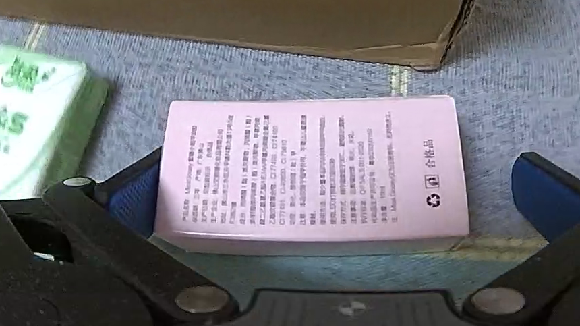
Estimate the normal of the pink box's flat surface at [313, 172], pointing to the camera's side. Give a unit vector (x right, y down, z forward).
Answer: (-0.11, -0.28, -0.96)
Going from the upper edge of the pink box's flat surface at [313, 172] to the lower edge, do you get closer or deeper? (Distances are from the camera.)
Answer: Closer.
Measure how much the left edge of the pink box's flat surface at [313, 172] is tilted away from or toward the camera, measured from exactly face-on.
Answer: 4° away.
